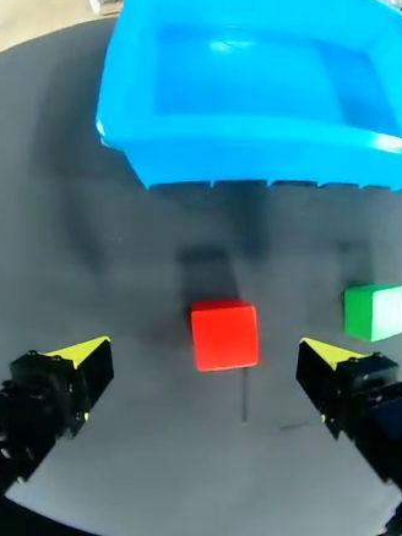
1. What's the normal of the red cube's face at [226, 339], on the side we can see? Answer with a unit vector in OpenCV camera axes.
(0.03, -0.04, -1.00)
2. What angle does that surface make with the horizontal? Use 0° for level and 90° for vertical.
2°.
